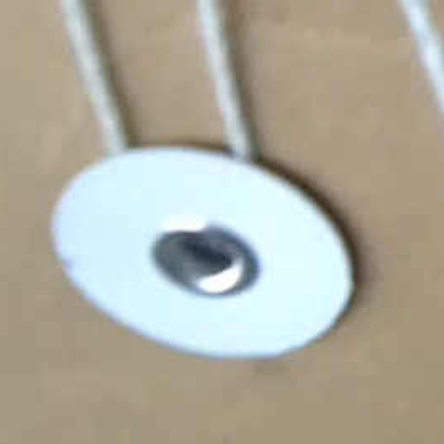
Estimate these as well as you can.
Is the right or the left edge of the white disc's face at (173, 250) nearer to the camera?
The right edge

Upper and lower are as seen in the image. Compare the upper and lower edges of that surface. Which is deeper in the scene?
The lower edge

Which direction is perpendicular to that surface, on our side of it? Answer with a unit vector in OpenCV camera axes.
x=-0.37, y=0.68, z=-0.63

